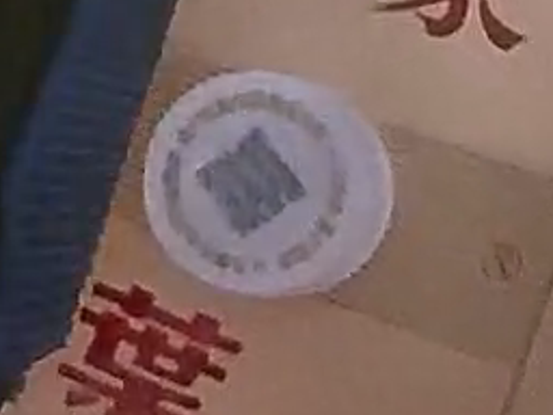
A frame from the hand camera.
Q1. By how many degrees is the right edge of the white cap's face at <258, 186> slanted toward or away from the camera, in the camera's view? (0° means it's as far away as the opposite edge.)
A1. toward the camera by 17 degrees

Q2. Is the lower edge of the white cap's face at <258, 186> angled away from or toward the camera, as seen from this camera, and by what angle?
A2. toward the camera by 3 degrees

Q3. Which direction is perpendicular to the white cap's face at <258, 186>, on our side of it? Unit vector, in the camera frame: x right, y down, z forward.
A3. (-0.27, -0.04, -0.96)

